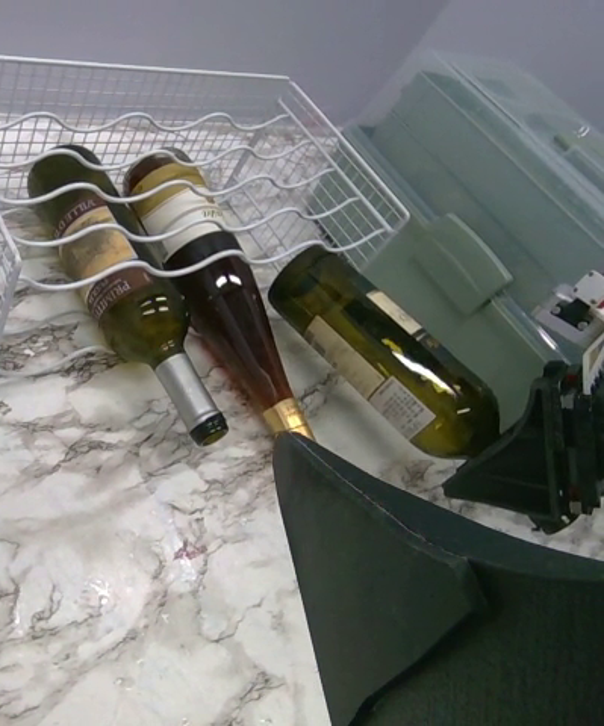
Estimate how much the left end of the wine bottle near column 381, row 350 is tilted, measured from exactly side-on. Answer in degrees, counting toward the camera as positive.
-7
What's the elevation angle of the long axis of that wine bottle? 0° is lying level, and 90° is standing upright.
5 degrees
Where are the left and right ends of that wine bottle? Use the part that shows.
column 288, row 263 and column 485, row 448
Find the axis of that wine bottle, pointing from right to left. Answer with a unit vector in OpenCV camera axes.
x=-0.68, y=-0.71, z=0.19
